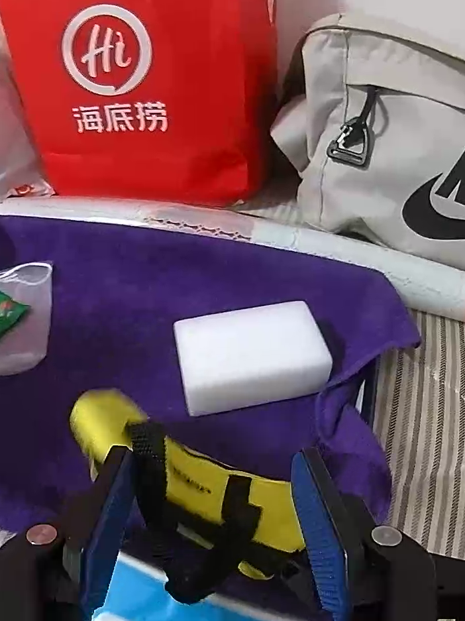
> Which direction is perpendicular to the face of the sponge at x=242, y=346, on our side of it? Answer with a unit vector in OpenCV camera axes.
(-0.01, -0.68, -0.73)
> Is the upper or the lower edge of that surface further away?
Upper.
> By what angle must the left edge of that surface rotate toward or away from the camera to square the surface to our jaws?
Turn it toward the camera by 3°.
